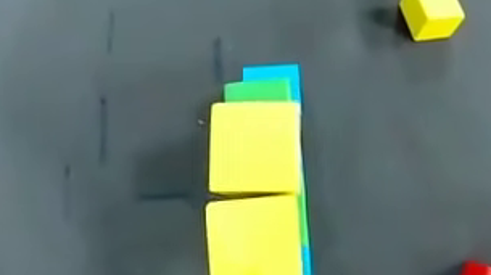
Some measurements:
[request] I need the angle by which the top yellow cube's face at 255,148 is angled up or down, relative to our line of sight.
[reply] 9 deg up
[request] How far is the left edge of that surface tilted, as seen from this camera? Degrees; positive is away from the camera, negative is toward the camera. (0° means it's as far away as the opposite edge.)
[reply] 5
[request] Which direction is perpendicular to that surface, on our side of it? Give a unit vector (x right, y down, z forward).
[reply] x=-0.12, y=-0.19, z=-0.97
